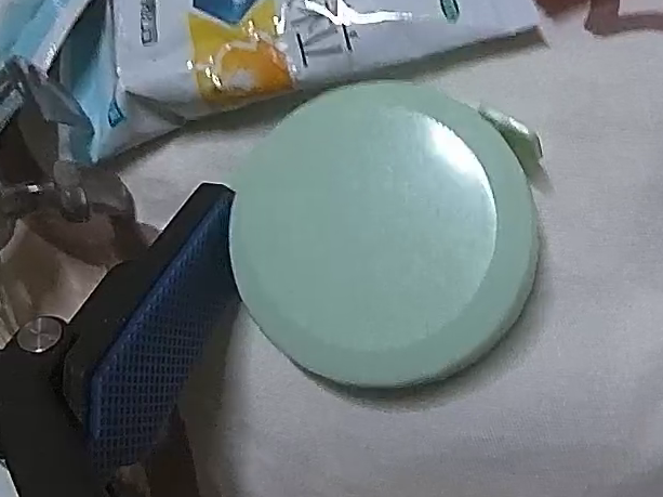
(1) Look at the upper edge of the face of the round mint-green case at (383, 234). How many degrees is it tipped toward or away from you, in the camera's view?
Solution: 9 deg away
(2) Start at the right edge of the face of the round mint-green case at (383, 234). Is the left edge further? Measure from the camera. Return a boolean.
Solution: true
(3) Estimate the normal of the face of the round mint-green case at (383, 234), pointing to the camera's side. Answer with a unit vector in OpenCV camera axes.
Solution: [-0.31, -0.13, -0.94]
